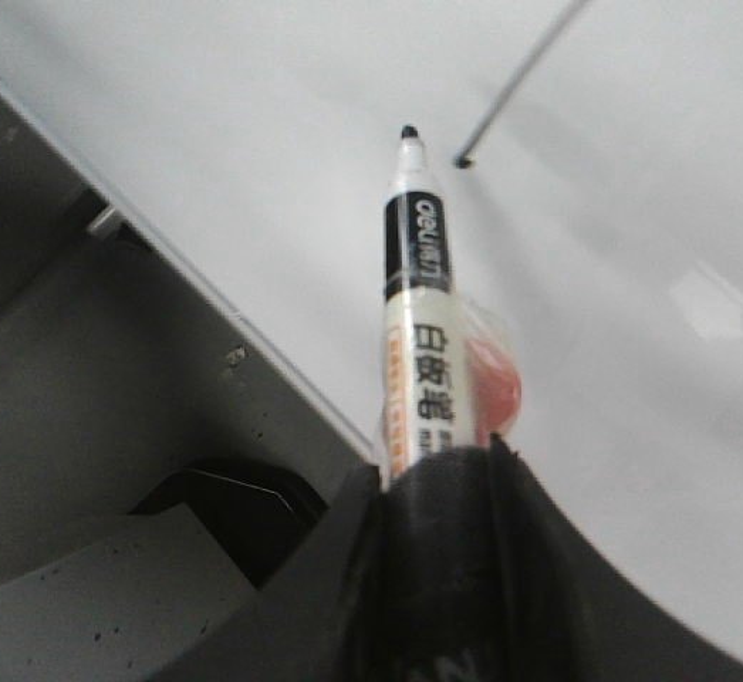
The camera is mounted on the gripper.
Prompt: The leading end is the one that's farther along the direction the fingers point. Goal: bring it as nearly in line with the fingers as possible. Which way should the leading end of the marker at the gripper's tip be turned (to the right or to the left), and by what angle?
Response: Turn it right by 3°.

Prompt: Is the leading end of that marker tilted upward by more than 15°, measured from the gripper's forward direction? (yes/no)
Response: Yes.

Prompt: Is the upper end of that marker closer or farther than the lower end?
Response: Farther.

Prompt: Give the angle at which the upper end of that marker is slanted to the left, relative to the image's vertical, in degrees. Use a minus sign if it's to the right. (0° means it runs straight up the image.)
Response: 4

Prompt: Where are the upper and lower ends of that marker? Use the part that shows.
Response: (408, 125) and (431, 475)

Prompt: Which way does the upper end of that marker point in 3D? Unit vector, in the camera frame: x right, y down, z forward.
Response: [0.00, -0.77, 0.64]

